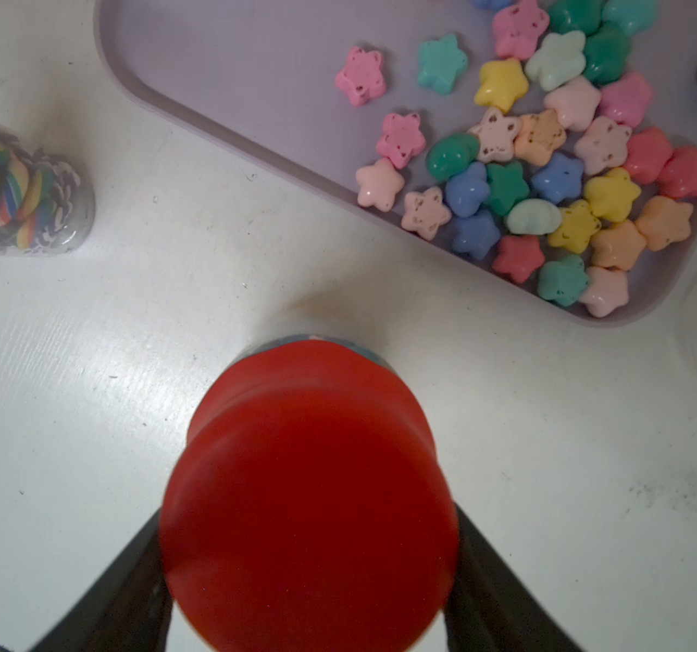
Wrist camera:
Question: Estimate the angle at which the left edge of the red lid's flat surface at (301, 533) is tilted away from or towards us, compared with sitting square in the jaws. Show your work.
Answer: Normal (right, down, forward): (0.11, 0.07, -0.99)
Line between the fingertips: (0.99, 0.01, 0.14)
Result: away from us by 2°

